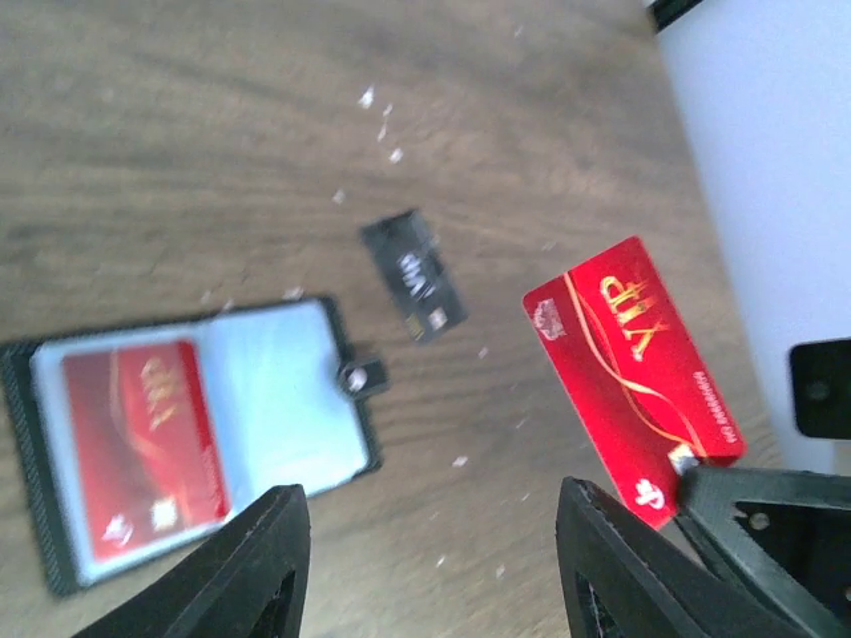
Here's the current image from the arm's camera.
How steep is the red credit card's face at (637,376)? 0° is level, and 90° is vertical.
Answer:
21 degrees
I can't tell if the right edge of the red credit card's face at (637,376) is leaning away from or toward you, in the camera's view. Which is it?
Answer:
away from me
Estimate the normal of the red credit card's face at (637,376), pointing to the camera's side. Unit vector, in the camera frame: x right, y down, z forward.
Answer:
x=0.27, y=-0.15, z=-0.95
